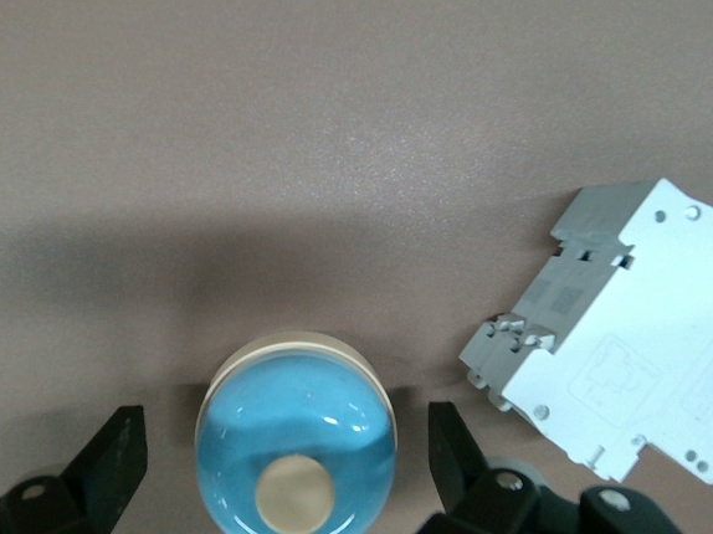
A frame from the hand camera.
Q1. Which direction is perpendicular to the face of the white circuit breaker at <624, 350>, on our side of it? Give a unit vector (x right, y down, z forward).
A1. x=0.13, y=0.11, z=-0.99

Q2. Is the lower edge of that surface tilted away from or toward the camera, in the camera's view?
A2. Away.

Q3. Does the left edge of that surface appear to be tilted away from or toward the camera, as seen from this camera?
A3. Toward.

